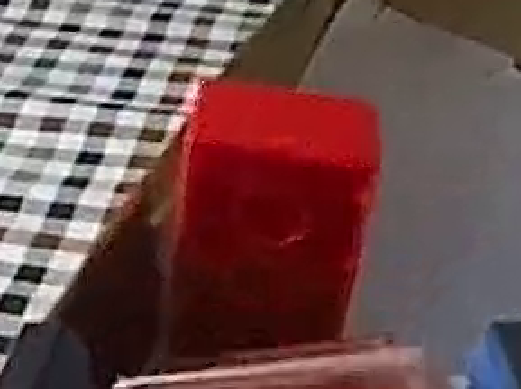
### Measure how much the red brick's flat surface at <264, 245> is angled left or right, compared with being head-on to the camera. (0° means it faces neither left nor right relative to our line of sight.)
3 degrees left

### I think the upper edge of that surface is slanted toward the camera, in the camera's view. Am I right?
yep

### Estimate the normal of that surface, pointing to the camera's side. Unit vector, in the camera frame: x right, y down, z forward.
(-0.04, 0.56, -0.83)

